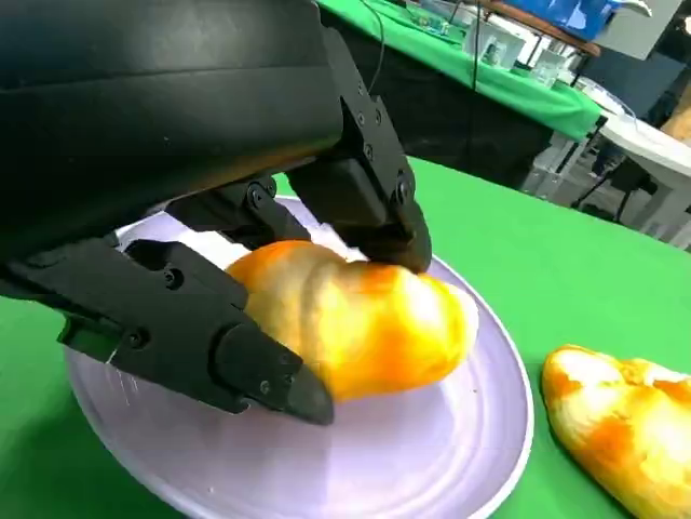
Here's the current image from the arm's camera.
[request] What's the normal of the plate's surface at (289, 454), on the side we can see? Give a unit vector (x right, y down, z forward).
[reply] [0.32, -0.78, -0.54]
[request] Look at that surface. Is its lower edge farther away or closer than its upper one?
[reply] Closer.
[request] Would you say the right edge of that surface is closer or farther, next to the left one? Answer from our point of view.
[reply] Farther.
